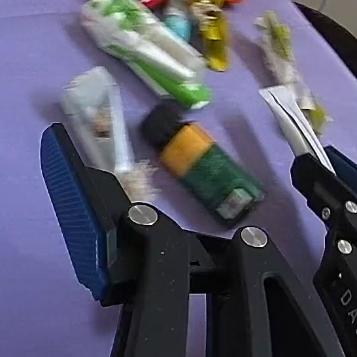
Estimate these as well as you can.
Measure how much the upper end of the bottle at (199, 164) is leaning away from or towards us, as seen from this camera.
Away from us by 7 degrees.
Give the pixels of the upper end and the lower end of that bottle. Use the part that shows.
(149, 113) and (247, 215)
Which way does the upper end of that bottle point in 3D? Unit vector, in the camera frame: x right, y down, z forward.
(-0.69, -0.71, 0.14)
